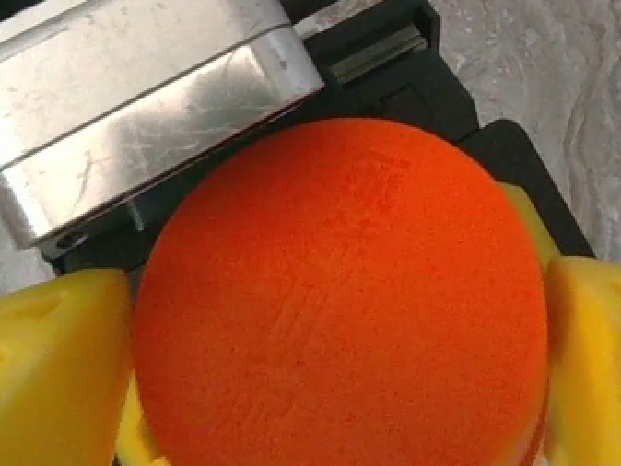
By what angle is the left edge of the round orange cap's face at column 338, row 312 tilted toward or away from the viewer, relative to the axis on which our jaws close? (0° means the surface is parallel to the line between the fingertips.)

Away by 3°

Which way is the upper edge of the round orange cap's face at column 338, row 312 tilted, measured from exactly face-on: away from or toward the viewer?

Away

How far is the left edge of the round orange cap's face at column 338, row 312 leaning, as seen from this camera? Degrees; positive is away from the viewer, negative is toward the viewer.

4

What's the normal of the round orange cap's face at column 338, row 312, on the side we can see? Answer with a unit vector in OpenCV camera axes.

[-0.10, -0.25, -0.96]

